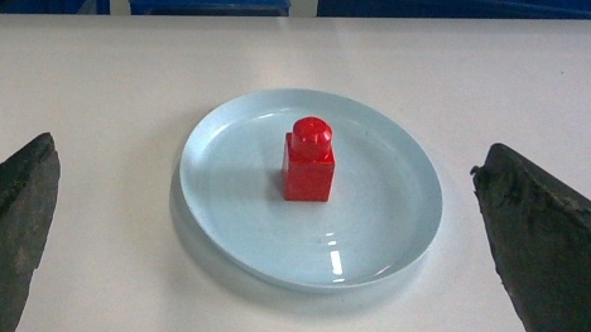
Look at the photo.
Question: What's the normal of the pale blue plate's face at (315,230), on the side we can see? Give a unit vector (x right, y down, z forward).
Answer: x=0.08, y=-0.70, z=-0.71

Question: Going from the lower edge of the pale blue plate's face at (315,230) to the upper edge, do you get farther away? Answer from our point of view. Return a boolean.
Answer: true

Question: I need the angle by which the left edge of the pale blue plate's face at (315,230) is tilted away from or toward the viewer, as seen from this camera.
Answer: toward by 8°

